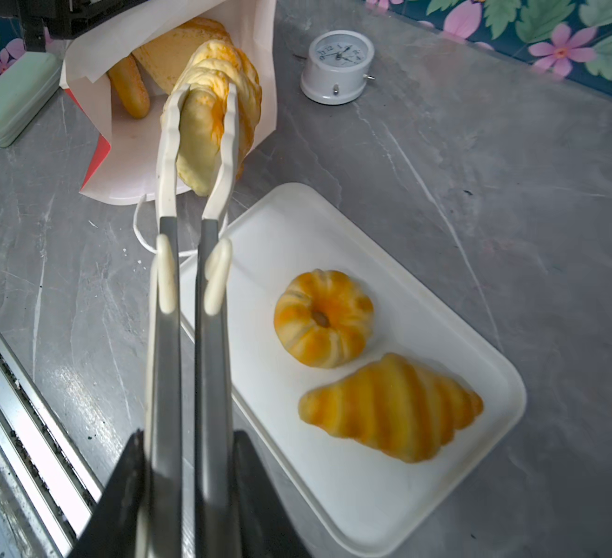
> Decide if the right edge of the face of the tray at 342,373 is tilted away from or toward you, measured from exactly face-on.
Away.
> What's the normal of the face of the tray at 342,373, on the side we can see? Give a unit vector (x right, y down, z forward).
[0.18, -0.34, -0.92]
